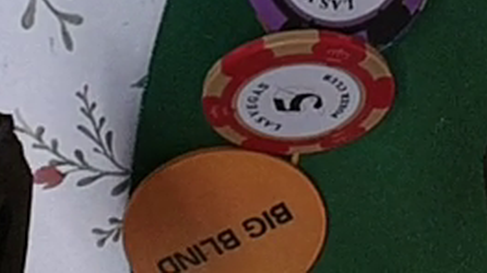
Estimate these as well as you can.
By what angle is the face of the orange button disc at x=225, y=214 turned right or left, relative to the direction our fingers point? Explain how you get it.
Normal (right, down, forward): [0.17, 0.44, -0.88]
Fingers: [0.00, -0.80, 0.60]
Result: Right by 12 deg.
